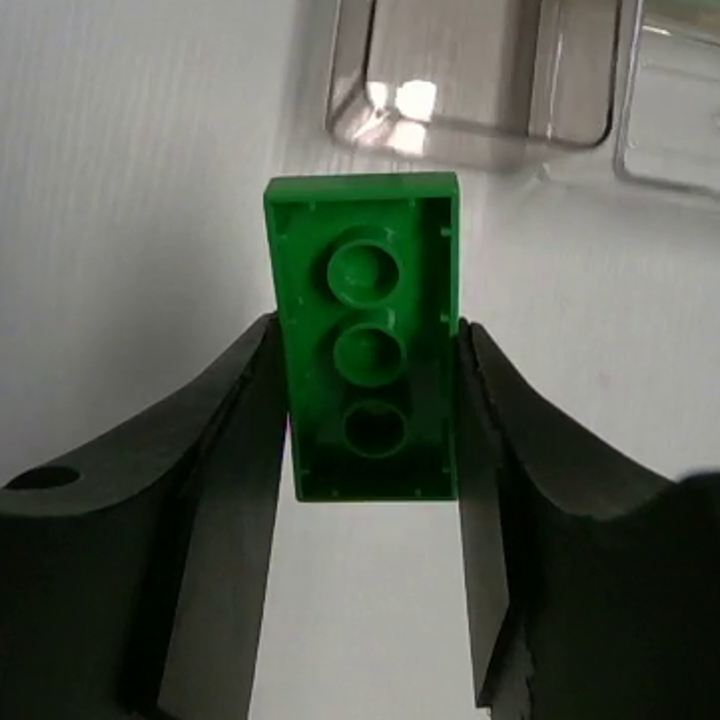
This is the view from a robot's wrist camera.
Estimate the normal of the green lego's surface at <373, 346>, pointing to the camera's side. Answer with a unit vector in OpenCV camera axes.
x=0.02, y=0.47, z=-0.88
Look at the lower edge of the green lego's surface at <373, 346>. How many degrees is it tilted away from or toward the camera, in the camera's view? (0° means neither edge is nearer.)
27 degrees away
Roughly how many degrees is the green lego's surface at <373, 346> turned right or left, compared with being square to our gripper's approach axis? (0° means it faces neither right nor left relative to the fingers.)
5 degrees right
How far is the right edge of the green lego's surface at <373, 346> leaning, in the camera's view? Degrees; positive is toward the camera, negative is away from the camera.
-2
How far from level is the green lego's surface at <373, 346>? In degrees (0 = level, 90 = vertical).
25 degrees
